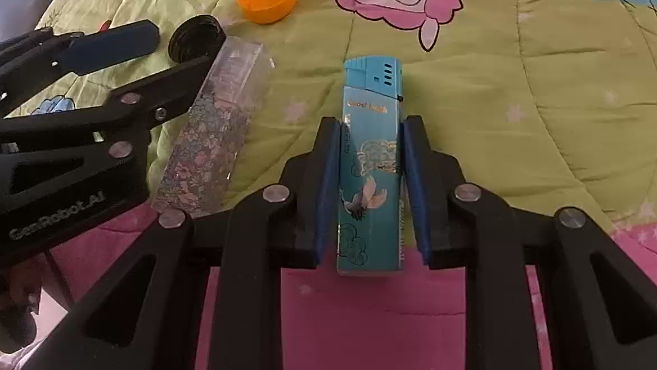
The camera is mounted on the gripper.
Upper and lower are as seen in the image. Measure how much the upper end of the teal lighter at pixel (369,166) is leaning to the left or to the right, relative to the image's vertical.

1° to the right.

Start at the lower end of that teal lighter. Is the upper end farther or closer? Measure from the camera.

Farther.

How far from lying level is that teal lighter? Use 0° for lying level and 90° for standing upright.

1°.

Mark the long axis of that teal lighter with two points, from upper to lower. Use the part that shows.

(371,56) and (368,274)

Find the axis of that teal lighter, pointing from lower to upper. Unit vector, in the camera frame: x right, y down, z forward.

(0.06, -0.98, 0.19)

